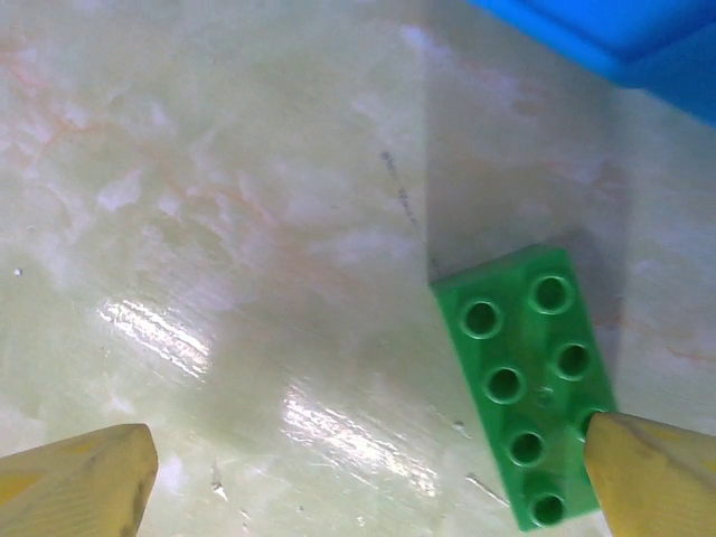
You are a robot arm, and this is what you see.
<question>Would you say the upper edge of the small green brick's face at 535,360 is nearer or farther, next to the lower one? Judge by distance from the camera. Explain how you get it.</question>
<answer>Normal (right, down, forward): [-0.06, 0.08, -0.99]
Result: Nearer.</answer>
